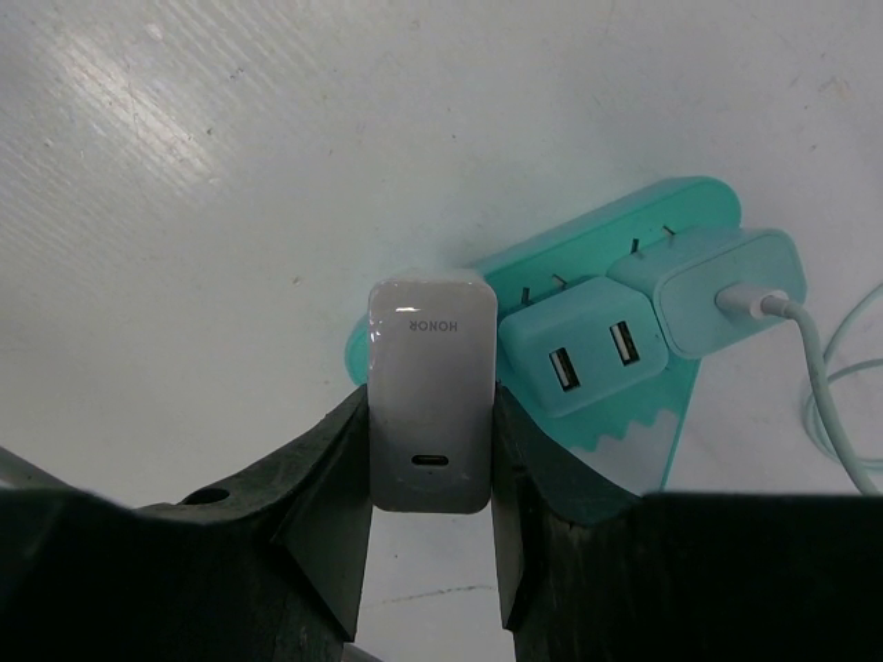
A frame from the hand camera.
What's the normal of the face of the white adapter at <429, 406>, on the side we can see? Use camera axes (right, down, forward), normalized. [-0.03, 0.16, -0.99]
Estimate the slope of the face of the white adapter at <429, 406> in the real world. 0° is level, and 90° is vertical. 15 degrees
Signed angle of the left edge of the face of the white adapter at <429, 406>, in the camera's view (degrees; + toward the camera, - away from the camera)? -3
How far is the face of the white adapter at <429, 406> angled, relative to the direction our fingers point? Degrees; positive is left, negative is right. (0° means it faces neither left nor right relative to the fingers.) 0
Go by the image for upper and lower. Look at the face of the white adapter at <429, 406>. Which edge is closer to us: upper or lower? the upper edge
